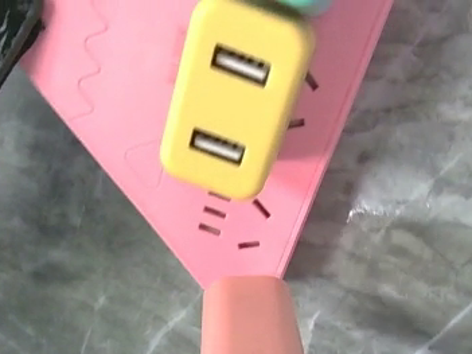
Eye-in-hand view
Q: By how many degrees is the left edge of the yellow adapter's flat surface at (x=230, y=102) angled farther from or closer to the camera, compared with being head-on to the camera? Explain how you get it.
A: Normal (right, down, forward): x=-0.18, y=0.28, z=-0.94
Result: farther by 11 deg
